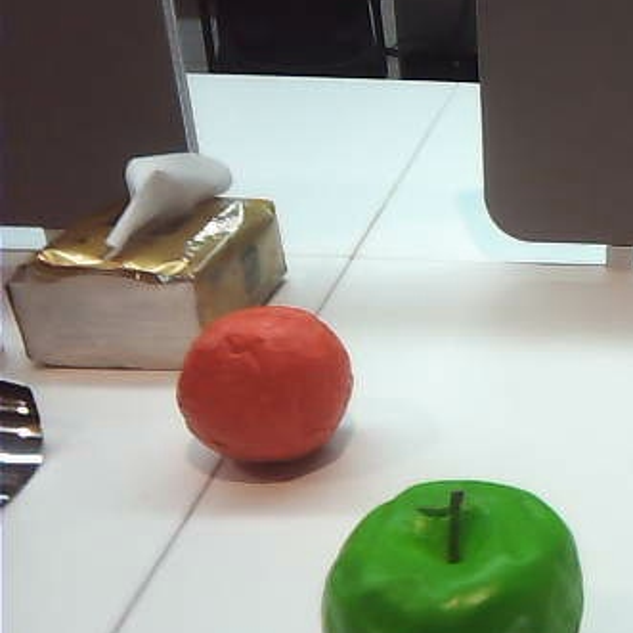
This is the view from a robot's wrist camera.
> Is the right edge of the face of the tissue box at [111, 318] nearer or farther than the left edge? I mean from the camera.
nearer
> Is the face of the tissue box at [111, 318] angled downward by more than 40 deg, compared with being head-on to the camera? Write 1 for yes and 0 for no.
0
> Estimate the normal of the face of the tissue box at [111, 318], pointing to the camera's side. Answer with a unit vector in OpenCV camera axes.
x=-0.27, y=0.40, z=-0.88
